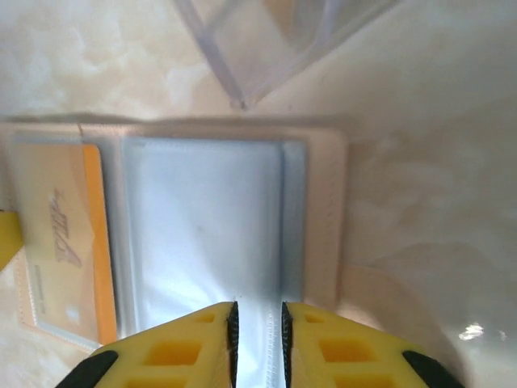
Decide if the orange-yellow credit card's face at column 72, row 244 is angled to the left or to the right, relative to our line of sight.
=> left
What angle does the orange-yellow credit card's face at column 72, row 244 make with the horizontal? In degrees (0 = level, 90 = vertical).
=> 2 degrees
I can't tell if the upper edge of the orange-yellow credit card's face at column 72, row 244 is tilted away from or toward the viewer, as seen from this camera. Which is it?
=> toward
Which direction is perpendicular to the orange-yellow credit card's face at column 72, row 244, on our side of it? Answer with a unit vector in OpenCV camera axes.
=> x=-0.40, y=0.20, z=-0.89
